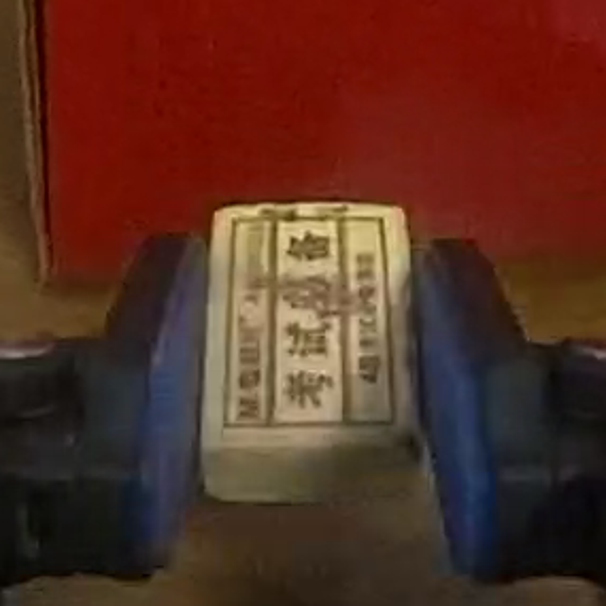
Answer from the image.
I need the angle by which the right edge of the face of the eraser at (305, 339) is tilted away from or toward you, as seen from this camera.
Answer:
toward by 2°
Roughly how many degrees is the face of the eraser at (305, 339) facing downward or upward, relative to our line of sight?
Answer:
up by 34°
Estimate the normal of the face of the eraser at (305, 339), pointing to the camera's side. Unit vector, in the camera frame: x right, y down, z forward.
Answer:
x=-0.03, y=-0.58, z=-0.81
